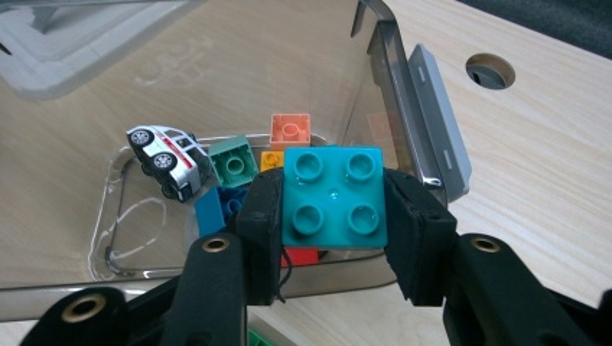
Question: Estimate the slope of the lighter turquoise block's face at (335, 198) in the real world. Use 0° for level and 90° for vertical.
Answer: 6 deg

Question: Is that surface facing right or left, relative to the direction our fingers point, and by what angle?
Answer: 5 deg left

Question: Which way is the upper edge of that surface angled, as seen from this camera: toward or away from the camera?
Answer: away

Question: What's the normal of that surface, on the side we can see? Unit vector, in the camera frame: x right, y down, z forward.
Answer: (-0.06, -0.36, -0.93)

